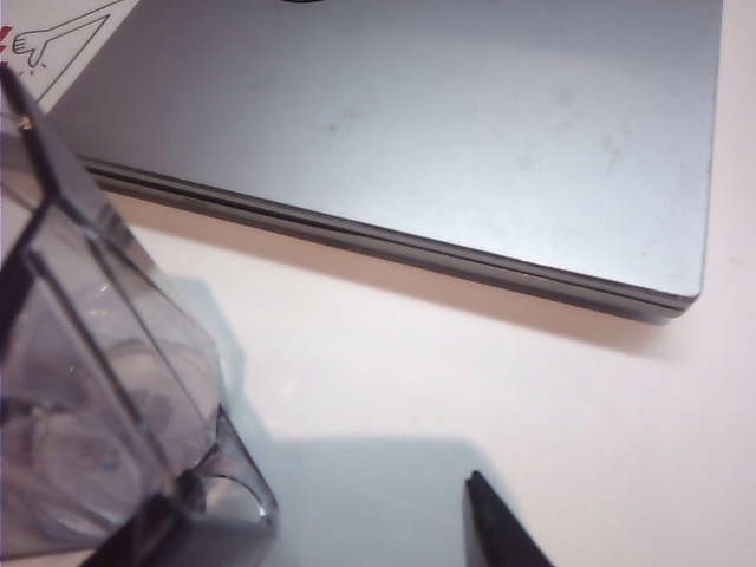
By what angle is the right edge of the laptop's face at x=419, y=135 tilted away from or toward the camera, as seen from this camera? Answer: Toward by 1°.
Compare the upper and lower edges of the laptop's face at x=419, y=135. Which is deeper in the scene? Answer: Upper.
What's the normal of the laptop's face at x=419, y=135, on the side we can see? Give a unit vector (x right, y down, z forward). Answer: x=-0.08, y=-0.45, z=-0.89
